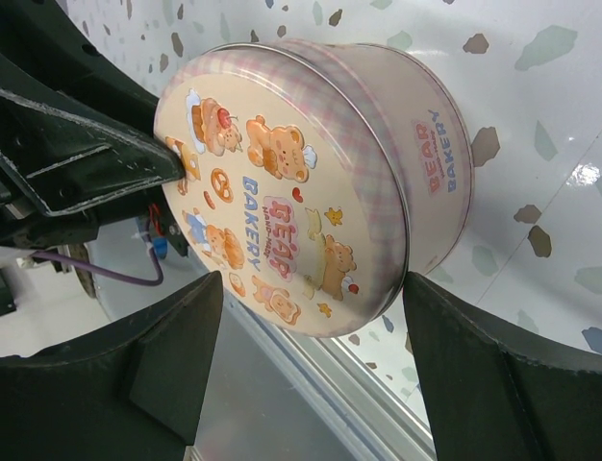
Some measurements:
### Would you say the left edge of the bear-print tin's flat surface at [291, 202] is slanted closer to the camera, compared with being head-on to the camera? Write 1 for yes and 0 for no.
0

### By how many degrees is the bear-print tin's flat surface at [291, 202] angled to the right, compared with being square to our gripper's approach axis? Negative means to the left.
-39

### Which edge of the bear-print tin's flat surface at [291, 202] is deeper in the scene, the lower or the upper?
lower

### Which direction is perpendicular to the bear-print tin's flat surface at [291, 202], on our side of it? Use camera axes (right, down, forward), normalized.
[-0.65, 0.43, -0.63]

